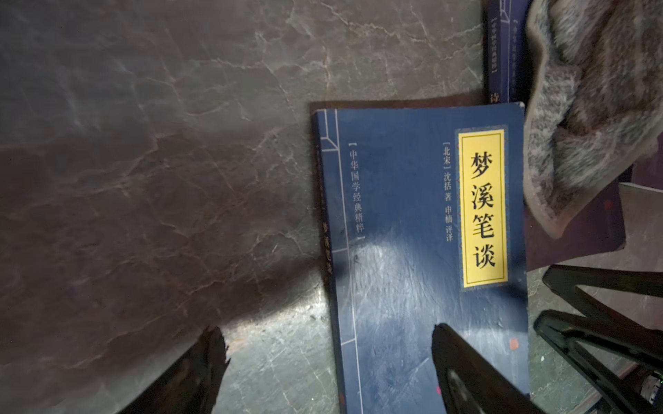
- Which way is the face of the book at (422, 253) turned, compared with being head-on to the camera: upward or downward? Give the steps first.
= Normal (right, down, forward): (0.23, 0.12, -0.97)
Result: Down
